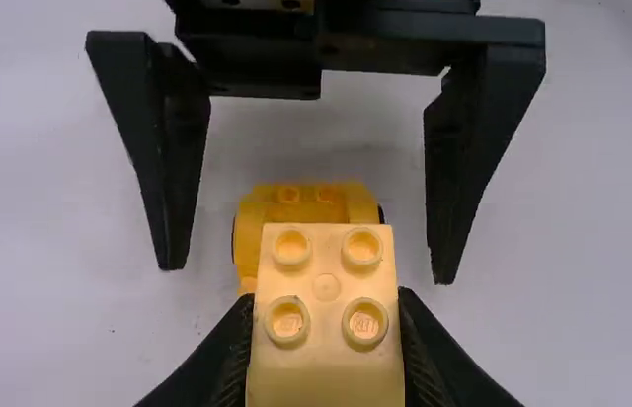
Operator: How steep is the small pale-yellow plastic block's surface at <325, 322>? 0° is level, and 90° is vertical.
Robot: 3 degrees
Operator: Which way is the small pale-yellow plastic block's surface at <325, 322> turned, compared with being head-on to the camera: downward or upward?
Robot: Up
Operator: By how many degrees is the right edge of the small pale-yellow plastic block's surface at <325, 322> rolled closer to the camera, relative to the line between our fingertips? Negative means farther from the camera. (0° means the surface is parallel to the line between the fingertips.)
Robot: -1
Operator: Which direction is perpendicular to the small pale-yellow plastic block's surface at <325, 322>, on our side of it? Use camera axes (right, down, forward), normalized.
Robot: (-0.01, -0.43, -0.90)
